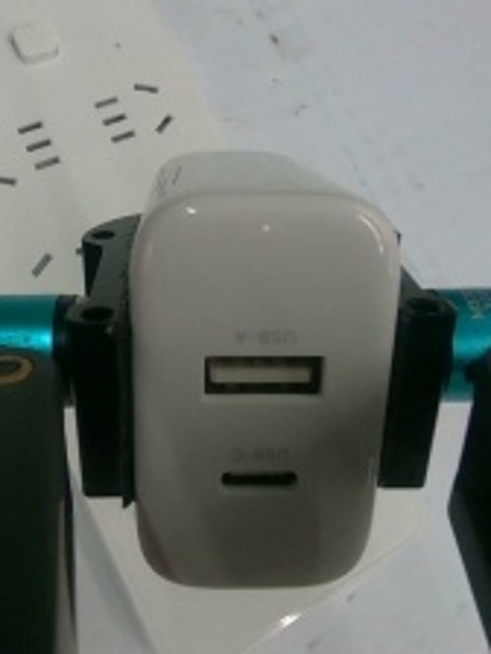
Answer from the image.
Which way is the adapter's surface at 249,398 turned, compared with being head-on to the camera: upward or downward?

Downward.

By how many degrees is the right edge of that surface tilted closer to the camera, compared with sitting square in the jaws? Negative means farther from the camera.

1

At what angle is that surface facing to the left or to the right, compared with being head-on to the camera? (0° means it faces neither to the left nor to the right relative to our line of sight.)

To the right by 5°.

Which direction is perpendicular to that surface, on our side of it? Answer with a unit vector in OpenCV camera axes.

(0.08, 0.32, -0.94)

